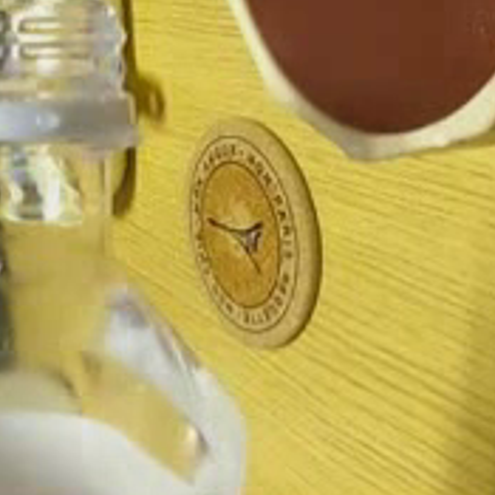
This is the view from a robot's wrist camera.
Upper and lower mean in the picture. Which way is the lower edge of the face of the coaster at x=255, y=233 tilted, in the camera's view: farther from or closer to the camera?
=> Farther
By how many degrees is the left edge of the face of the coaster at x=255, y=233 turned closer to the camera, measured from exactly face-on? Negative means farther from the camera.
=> -62
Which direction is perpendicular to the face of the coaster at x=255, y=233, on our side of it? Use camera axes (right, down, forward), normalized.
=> x=-0.88, y=0.12, z=-0.45
